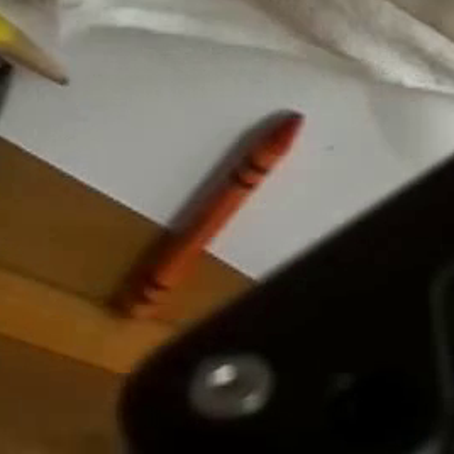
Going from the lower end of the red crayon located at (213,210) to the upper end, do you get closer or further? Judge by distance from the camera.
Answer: Closer.
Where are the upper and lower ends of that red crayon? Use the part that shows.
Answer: (298,112) and (122,316)
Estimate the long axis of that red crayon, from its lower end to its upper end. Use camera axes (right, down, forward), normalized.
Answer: [0.48, -0.56, -0.68]
